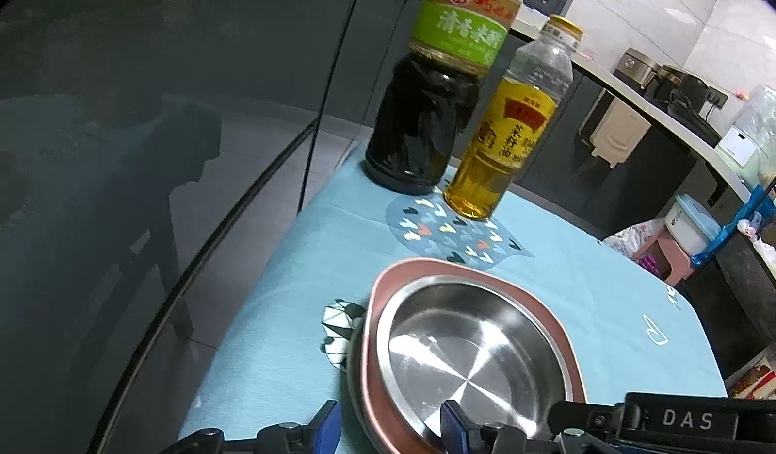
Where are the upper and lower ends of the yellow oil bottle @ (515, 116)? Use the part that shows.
(565, 19) and (463, 217)
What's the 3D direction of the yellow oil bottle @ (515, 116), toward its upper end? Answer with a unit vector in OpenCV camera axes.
[0.30, -0.79, -0.53]
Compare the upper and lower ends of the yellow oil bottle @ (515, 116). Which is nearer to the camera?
The upper end.
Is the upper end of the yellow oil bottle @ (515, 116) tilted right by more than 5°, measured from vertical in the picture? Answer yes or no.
Yes.
